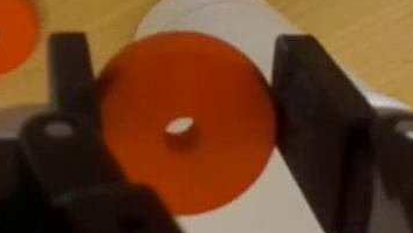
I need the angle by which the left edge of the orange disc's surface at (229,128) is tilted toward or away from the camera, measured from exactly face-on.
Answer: Toward by 15 deg
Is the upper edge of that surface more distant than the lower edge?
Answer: No
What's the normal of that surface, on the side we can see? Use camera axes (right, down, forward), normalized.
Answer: (0.22, 0.29, -0.93)
